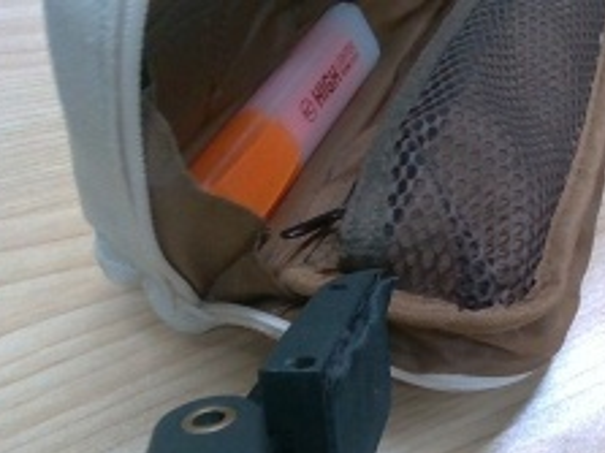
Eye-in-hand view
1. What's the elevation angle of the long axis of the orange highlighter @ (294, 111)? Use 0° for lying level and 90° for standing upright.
1 degree
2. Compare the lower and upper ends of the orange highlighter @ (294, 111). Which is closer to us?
lower
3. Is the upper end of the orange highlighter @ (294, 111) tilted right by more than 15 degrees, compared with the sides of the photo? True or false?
true
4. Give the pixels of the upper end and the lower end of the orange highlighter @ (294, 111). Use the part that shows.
(369, 19) and (222, 202)
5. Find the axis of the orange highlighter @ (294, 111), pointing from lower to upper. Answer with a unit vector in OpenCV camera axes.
x=0.43, y=-0.67, z=0.61
